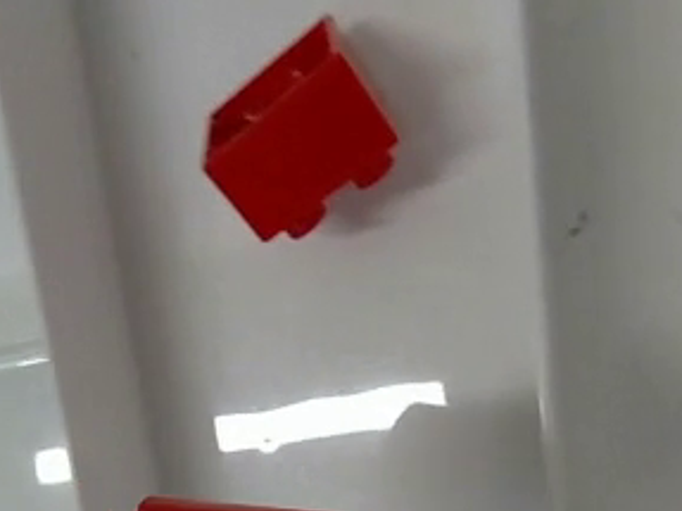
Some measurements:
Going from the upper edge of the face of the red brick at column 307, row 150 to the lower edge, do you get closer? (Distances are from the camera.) No
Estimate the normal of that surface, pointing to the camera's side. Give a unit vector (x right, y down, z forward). [-0.02, 0.38, -0.92]
